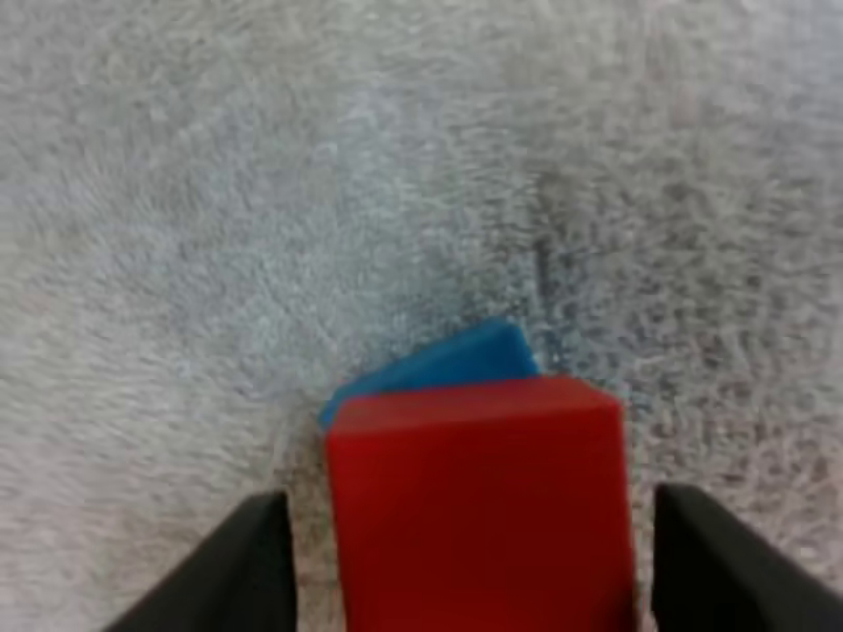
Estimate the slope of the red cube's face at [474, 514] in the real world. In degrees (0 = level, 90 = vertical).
6°

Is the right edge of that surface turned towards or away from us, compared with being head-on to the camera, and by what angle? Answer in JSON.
{"direction": "away", "degrees": 5}

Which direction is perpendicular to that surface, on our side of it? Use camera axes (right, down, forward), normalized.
(0.02, -0.04, -1.00)

